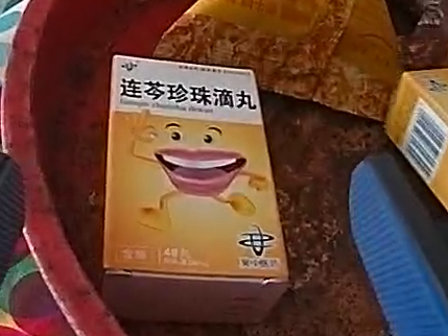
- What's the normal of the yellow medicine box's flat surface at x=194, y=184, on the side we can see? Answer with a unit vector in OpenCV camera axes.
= (0.23, -0.62, -0.75)
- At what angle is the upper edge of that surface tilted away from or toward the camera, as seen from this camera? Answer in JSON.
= {"direction": "away", "degrees": 37}
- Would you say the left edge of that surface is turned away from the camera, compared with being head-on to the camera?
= no
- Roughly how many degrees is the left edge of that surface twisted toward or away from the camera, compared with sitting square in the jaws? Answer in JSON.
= {"direction": "toward", "degrees": 10}
